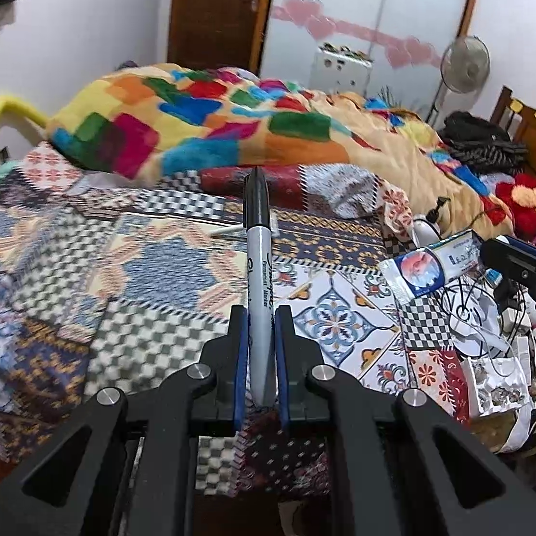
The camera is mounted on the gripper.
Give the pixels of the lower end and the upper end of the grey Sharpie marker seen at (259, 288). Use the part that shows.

(263, 407) and (256, 168)

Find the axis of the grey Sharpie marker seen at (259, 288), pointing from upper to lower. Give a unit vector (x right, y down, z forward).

[0.04, 0.88, -0.48]

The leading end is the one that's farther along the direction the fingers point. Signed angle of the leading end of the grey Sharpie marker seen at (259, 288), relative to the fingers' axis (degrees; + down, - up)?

-41

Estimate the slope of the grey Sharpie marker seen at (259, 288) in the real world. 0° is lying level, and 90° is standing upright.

11 deg.

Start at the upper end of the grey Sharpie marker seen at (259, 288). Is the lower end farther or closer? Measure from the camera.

Closer.

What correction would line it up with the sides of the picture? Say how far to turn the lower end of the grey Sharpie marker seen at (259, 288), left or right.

Turn it left by 2 deg.

